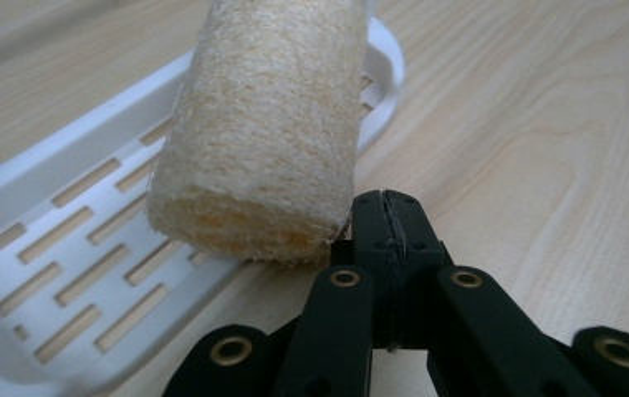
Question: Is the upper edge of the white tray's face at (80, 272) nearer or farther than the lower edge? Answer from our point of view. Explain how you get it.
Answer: Normal (right, down, forward): x=0.02, y=-0.40, z=-0.91
Result: Farther.

